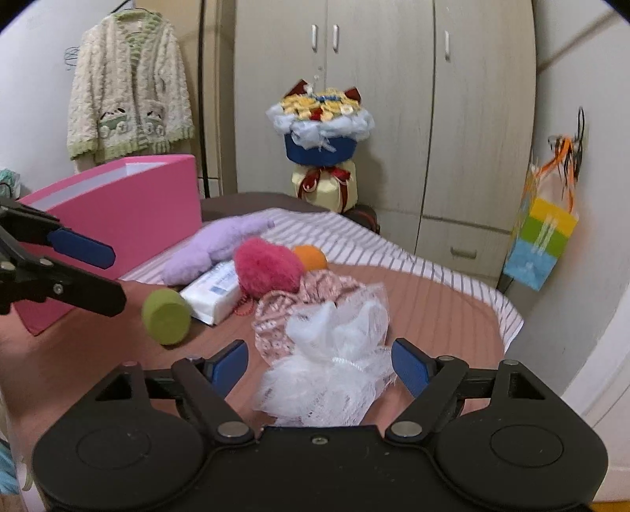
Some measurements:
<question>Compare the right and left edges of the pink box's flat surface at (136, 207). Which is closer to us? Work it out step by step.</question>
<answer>Normal (right, down, forward): x=0.91, y=0.23, z=-0.36
Result: The left edge</answer>
